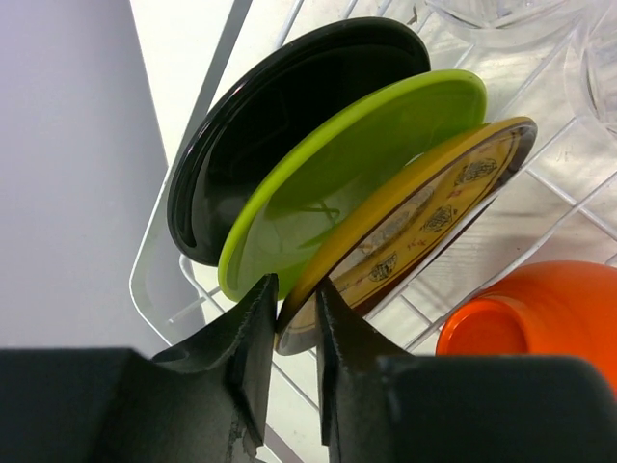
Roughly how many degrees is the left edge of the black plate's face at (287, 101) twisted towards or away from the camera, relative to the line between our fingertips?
Towards by 26°

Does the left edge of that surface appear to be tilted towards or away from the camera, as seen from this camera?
Towards

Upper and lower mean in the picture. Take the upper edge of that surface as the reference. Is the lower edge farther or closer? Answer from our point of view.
Farther

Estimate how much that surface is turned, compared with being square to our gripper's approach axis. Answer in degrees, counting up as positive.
-3

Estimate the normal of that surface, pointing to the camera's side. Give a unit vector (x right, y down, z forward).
[0.43, 0.70, -0.58]

